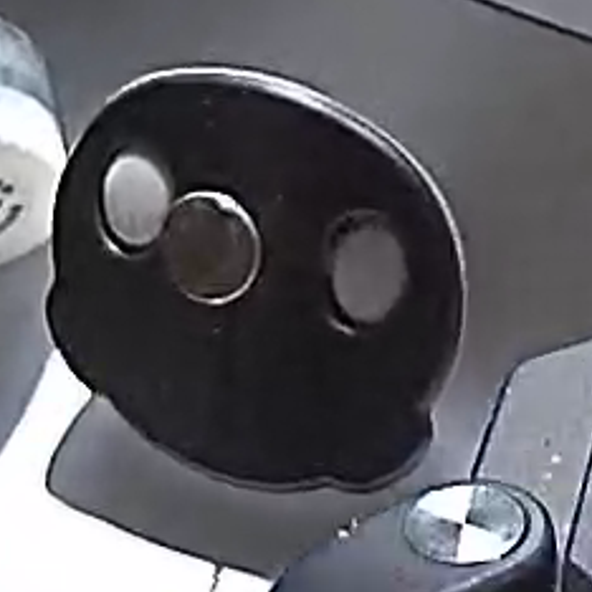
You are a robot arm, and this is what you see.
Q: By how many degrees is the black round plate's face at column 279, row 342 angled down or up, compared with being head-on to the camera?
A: 9 degrees down.
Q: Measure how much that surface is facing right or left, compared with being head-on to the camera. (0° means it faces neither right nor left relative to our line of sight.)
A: 27 degrees left.
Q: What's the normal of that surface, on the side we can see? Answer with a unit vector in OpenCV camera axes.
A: [-0.44, 0.11, -0.89]
